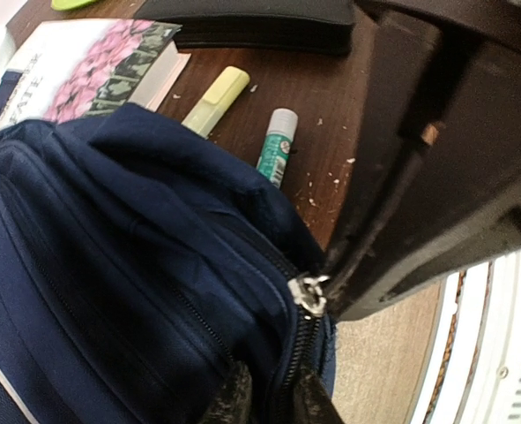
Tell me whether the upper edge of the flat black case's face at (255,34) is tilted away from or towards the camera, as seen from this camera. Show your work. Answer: Normal (right, down, forward): (-0.12, 0.89, -0.44)
Result: Towards
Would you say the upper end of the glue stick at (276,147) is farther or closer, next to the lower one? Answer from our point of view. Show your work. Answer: Ends: upper (287,108); lower (266,185)
Axis, lower to upper (right, down, forward): (0.25, -0.92, 0.29)
Result: Farther
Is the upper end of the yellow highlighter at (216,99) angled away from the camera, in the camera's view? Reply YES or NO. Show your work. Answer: Ends: upper (242,69); lower (192,130)
Axis, lower to upper (right, down, forward): (0.53, -0.83, 0.18)
Result: YES
